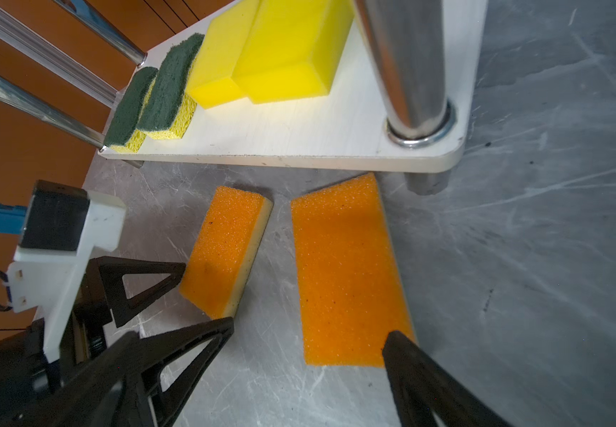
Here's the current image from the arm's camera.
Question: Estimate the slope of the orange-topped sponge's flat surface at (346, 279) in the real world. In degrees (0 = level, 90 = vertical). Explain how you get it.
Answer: Normal (right, down, forward): (-0.43, -0.30, -0.85)
Up: (-0.42, -0.31, -0.85)
Result: 0°

